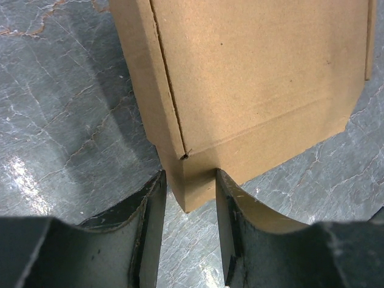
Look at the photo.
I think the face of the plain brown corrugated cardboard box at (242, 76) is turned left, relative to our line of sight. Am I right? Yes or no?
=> No
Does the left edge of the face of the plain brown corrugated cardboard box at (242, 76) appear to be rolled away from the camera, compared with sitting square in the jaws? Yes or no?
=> No
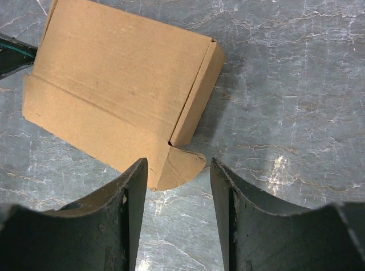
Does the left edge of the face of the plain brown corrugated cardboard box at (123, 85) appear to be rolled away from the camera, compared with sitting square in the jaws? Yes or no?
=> Yes
